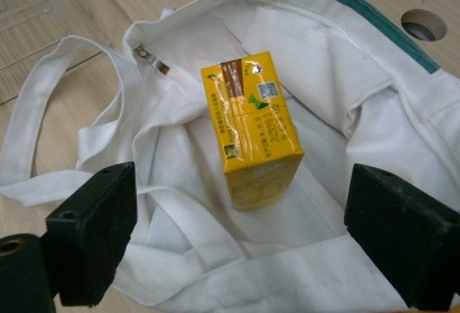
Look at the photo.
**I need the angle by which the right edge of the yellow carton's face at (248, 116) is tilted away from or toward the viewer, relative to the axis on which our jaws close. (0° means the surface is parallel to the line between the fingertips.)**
Toward by 7 degrees.

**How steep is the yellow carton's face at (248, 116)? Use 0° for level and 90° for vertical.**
7 degrees.

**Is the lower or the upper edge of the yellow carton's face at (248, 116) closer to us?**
Lower.

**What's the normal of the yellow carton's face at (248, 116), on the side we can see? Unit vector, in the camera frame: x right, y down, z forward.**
x=-0.06, y=-0.33, z=-0.94

